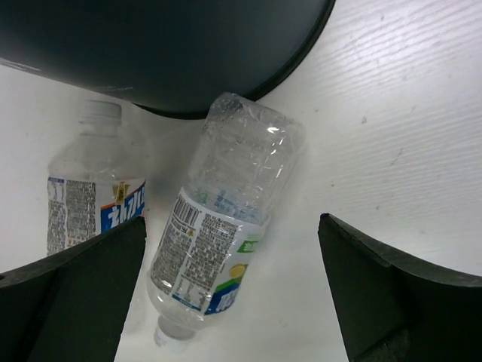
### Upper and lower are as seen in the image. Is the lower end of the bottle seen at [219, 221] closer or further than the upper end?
further

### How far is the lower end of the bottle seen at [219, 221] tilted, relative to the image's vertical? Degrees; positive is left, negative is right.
22

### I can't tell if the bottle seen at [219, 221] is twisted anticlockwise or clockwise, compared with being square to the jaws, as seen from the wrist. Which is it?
clockwise

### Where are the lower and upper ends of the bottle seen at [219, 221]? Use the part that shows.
[166, 348] and [266, 107]

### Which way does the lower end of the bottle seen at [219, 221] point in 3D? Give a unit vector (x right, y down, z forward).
x=-0.38, y=0.91, z=0.17

